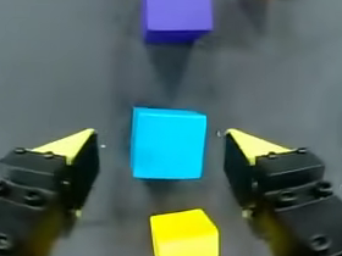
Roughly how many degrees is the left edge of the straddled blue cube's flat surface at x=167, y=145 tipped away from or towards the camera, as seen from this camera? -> towards the camera by 9°
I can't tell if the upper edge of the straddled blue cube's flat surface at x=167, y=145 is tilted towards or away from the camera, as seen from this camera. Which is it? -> towards the camera
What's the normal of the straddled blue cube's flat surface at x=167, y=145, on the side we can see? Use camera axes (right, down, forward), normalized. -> [0.17, 0.17, -0.97]
